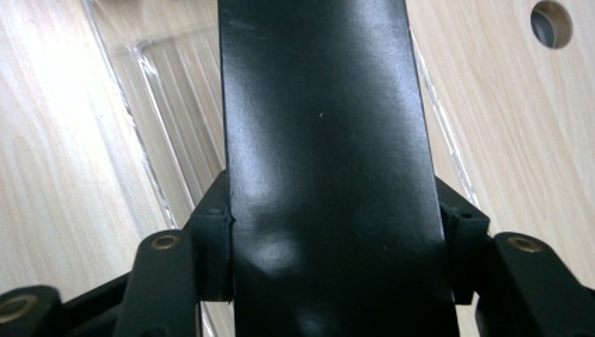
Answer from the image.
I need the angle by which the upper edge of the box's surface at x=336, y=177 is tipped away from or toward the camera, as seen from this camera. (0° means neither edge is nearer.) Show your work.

Normal (right, down, forward): x=0.00, y=-0.16, z=-0.99
Result: away by 8 degrees

